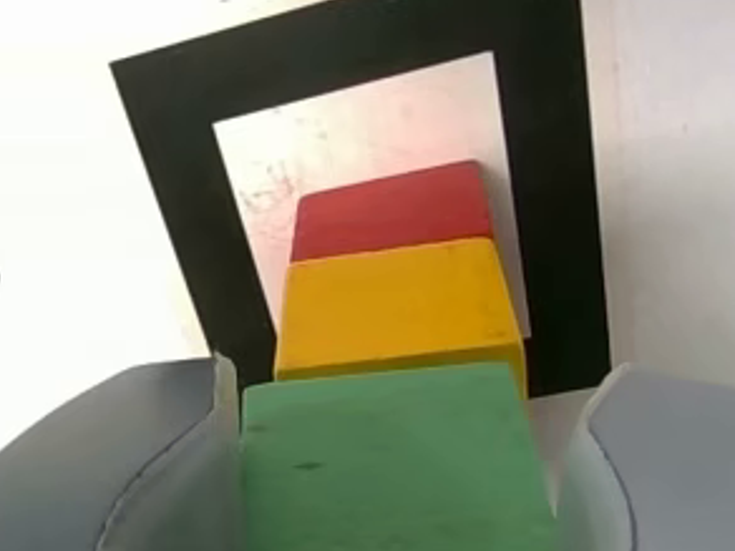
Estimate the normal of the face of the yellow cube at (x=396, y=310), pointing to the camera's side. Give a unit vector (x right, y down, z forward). x=-0.12, y=-0.91, z=-0.39
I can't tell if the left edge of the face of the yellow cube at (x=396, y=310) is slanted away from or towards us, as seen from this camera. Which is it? Away from us.
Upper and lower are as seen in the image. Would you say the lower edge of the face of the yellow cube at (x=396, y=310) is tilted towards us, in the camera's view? Yes.
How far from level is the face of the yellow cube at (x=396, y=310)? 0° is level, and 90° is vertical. 87°.
